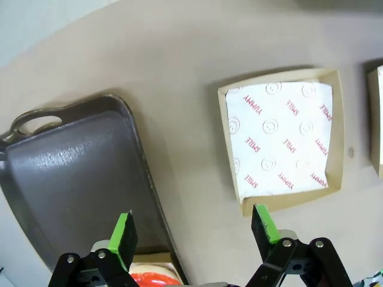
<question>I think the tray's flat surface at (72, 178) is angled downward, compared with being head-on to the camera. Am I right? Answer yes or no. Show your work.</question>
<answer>Normal (right, down, forward): (-0.07, 0.27, -0.96)
Result: Yes</answer>
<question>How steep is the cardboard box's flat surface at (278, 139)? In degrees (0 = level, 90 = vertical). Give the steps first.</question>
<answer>Normal (right, down, forward): (-0.06, 0.29, -0.96)
Up: (-0.06, 0.27, -0.96)
Result: 1°</answer>
